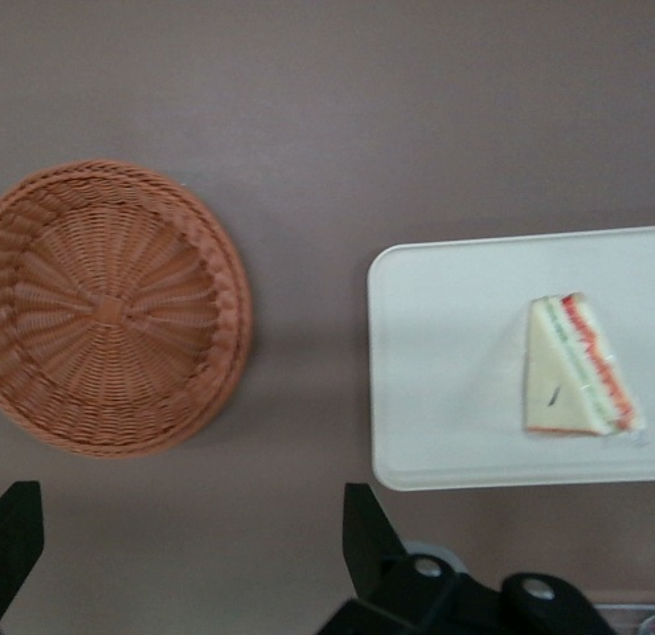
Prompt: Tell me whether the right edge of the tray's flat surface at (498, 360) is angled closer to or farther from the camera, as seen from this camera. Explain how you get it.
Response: Normal (right, down, forward): [0.11, 0.16, -0.98]
Result: farther

